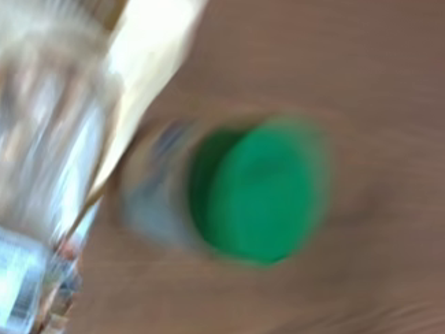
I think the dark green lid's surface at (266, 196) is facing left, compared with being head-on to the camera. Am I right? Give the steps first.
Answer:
Normal (right, down, forward): [0.65, 0.06, -0.75]
Result: no
